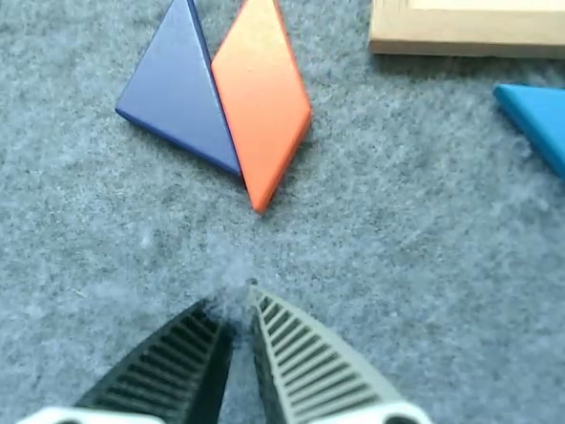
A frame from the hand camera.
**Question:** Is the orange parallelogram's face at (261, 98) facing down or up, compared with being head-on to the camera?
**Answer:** up

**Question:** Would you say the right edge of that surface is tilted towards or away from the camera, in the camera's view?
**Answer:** towards

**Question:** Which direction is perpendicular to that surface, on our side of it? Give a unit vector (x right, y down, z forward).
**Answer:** (-0.09, -0.10, -0.99)

